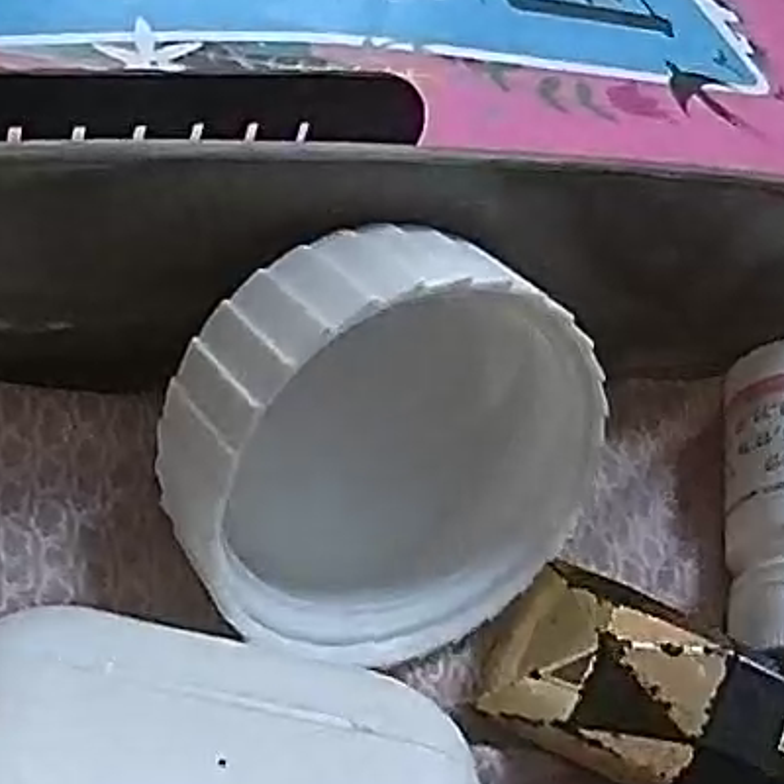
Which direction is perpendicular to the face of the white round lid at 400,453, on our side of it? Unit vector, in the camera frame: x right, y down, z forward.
[0.27, 0.51, -0.82]

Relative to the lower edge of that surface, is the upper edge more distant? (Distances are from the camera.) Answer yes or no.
No

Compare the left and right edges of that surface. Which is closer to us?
Left

